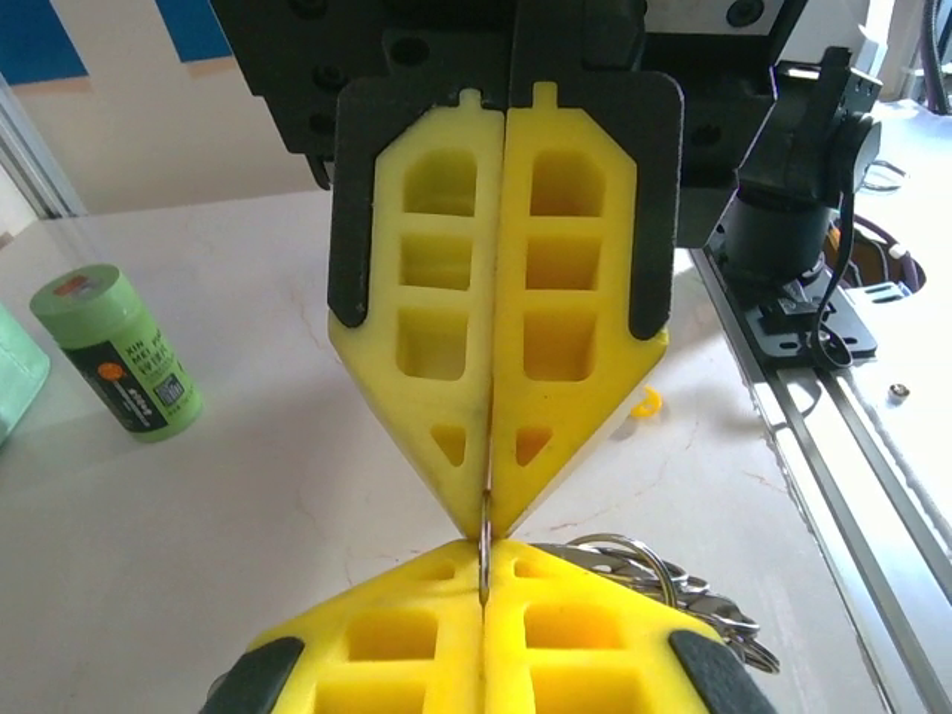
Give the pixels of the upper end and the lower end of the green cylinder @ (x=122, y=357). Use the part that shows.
(x=63, y=275) and (x=177, y=433)
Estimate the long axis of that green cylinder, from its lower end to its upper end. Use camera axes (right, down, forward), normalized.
(-0.16, -0.75, -0.64)
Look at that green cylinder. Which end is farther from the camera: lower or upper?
the lower end
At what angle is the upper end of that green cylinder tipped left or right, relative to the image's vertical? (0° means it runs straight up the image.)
left by 36 deg
